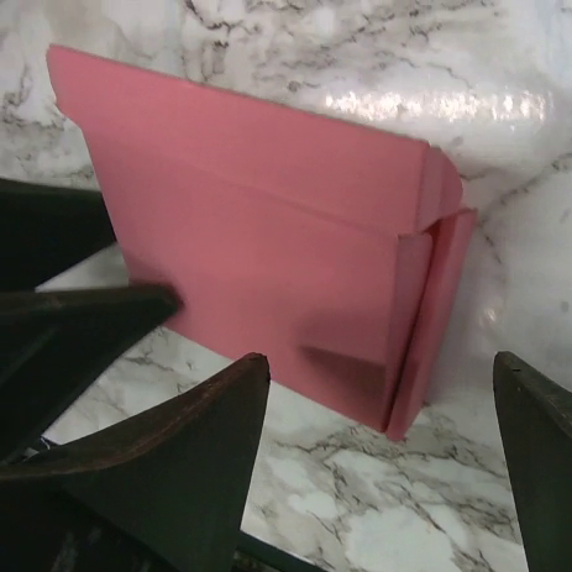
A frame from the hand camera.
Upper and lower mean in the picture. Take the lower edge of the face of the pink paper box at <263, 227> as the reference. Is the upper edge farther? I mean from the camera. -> No
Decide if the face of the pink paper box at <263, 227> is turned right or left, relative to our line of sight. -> Left
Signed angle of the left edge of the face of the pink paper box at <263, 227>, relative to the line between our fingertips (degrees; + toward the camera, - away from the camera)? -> -27
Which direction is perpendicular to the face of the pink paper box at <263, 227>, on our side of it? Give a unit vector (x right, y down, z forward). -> (-0.60, 0.50, -0.62)
